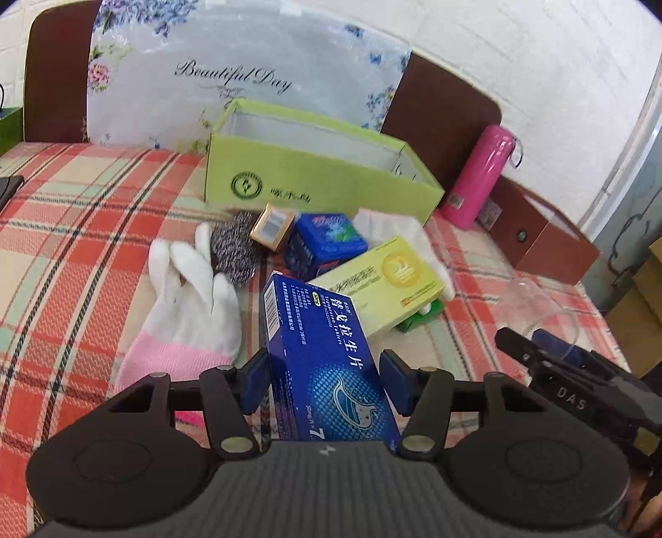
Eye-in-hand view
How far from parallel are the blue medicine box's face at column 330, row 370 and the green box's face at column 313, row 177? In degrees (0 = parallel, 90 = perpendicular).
83 deg

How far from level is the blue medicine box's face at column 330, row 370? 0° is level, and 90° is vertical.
10 deg

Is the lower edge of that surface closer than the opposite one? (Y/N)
Y

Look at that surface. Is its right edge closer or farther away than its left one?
farther away

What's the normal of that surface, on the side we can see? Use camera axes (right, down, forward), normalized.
x=0.43, y=-0.74, z=-0.52

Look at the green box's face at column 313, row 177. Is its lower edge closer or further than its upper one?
further

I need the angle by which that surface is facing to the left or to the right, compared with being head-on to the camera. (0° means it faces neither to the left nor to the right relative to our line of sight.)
right by 4 deg

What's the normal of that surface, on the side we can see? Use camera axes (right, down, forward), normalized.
x=0.10, y=0.72, z=-0.69

